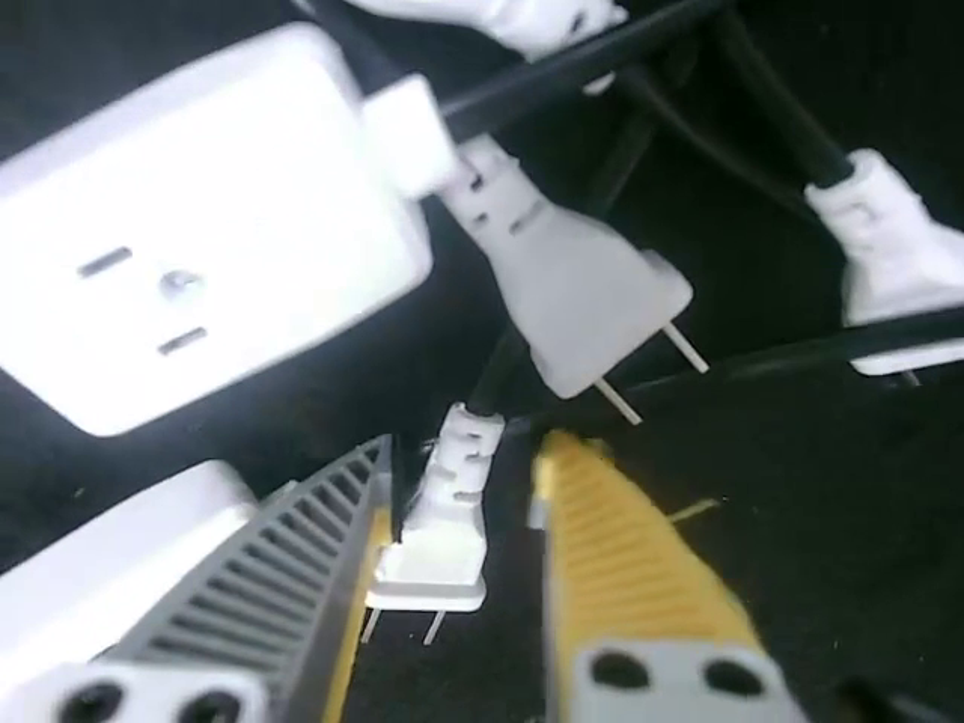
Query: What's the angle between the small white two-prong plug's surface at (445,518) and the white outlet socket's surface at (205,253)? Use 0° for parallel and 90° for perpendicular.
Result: 12 deg
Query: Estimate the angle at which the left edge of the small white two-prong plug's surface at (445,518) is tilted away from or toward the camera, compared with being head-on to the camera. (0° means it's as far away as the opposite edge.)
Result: 0 deg
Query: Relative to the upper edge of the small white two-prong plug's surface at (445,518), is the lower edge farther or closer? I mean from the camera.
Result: Farther
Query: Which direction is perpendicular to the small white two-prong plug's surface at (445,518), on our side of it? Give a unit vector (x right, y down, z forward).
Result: [0.04, 0.48, -0.88]
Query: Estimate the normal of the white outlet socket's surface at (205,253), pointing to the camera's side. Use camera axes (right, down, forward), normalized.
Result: [0.18, 0.60, -0.78]
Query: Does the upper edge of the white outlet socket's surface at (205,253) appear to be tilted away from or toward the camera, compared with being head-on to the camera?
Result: Toward the camera
